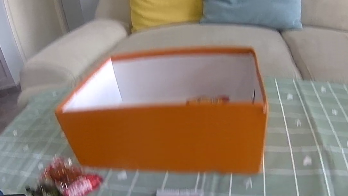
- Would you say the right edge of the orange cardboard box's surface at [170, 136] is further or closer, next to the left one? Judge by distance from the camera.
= Closer.
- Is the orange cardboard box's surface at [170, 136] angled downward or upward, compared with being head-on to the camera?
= Downward.
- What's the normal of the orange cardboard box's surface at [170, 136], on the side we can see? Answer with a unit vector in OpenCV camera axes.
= x=-0.19, y=0.51, z=-0.84
